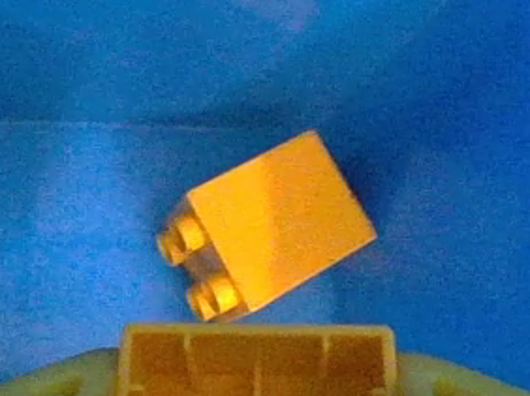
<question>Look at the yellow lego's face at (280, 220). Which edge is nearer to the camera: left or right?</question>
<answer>left</answer>
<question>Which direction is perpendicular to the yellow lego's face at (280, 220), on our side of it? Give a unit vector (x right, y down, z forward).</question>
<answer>x=0.33, y=-0.24, z=-0.91</answer>
